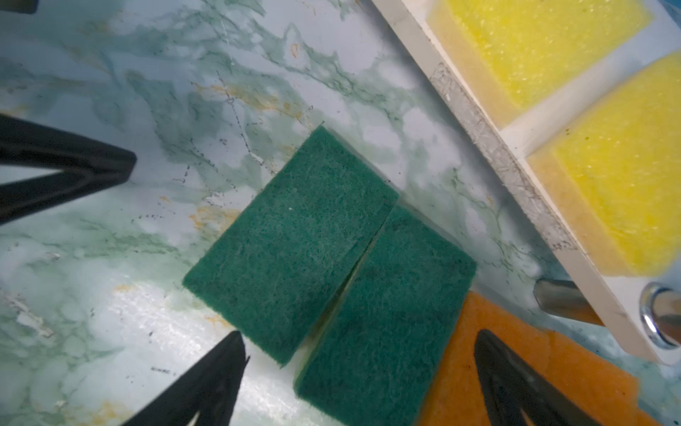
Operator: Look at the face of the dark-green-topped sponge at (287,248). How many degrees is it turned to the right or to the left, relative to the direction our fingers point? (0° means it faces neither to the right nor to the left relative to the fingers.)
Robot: Right by 14 degrees.
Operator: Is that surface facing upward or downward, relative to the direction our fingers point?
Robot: Up.
